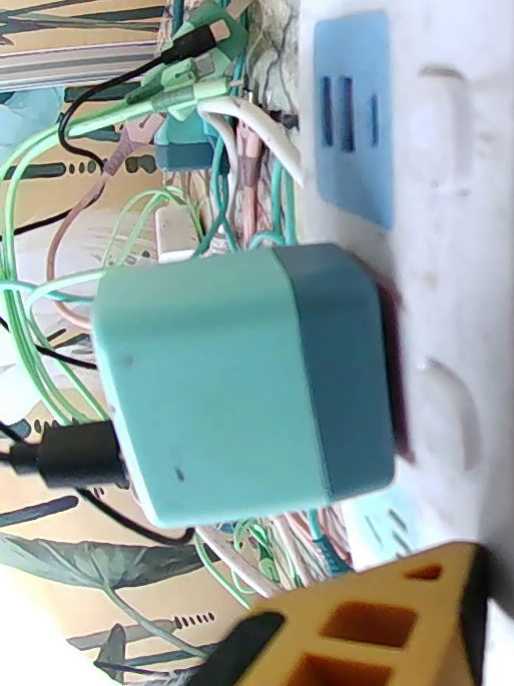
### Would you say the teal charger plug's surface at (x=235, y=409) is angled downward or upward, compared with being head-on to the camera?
Down

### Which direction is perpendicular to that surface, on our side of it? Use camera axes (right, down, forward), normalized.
(0.06, 0.38, -0.92)

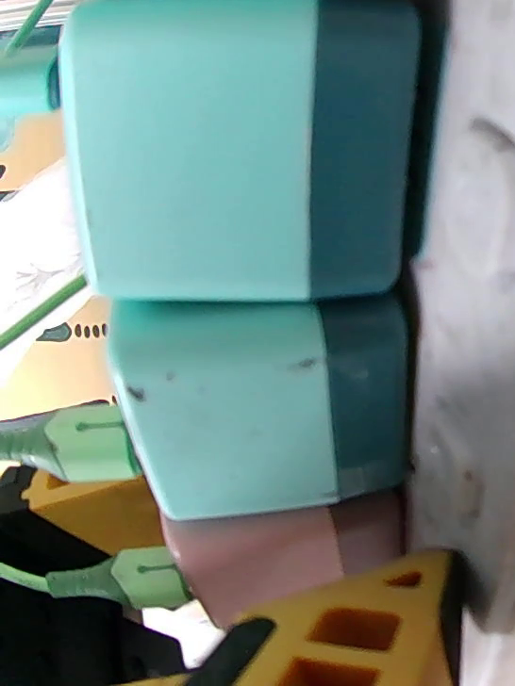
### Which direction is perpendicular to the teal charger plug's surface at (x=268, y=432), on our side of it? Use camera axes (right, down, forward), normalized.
(0.07, 0.60, -0.80)

